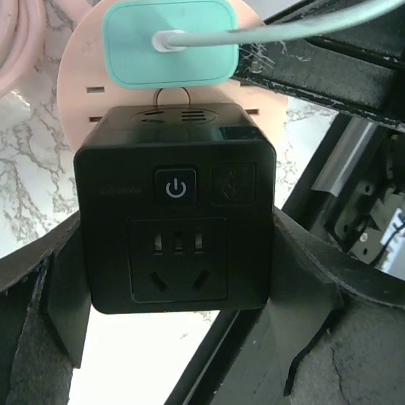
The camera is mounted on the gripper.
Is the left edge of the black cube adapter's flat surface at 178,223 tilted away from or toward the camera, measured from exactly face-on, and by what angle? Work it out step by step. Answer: Normal (right, down, forward): (0.08, 0.32, -0.94)
Result: 1° toward
